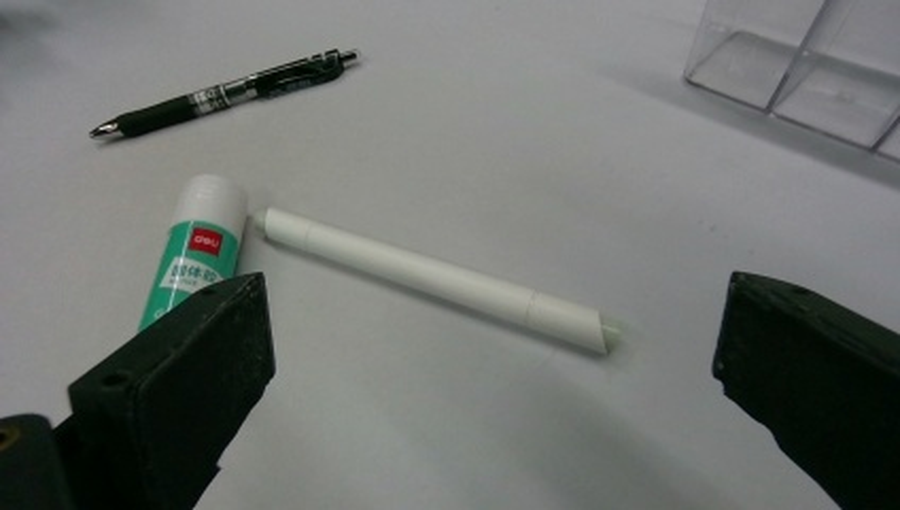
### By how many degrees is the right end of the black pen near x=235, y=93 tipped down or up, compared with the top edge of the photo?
Up by 16 degrees

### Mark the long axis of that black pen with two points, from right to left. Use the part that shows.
x=359, y=57 and x=90, y=135

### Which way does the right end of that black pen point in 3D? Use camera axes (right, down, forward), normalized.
x=0.94, y=-0.33, z=0.13

